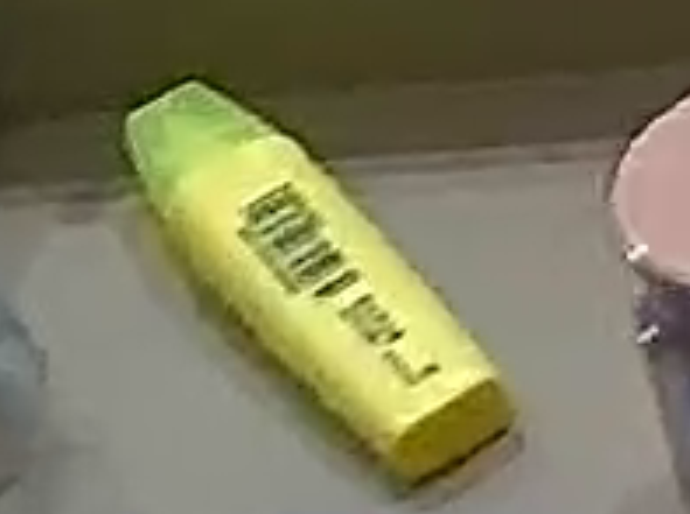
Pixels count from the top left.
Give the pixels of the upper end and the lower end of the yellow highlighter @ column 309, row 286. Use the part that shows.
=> column 135, row 106 and column 486, row 464
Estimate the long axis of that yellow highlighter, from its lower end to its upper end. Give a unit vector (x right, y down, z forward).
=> x=-0.50, y=-0.49, z=0.72
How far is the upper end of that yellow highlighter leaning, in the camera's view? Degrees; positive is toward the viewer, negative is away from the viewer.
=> -47
